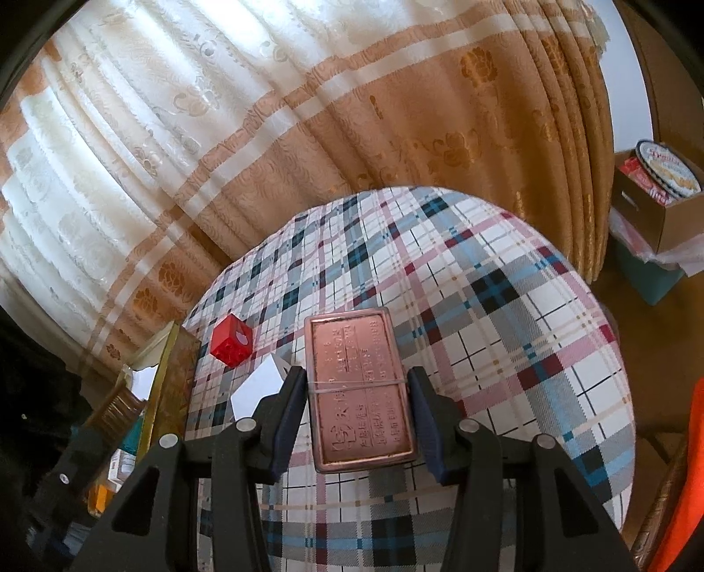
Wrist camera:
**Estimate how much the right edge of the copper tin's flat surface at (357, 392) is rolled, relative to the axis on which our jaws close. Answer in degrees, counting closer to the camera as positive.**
3

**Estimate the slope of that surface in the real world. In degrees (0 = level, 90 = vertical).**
32°.

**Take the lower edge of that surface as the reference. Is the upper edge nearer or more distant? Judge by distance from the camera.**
More distant.

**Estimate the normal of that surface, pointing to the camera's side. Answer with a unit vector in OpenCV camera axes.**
x=-0.05, y=-0.65, z=-0.76

